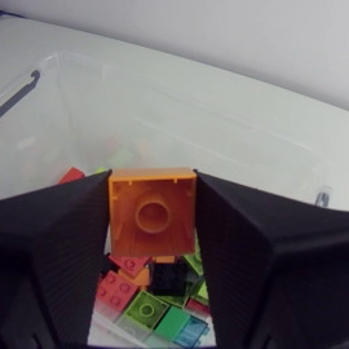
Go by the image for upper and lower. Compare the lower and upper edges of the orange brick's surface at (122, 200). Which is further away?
lower

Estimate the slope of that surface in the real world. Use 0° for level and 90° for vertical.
47 deg

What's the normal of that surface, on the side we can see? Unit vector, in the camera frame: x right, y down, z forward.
[0.12, 0.27, -0.96]

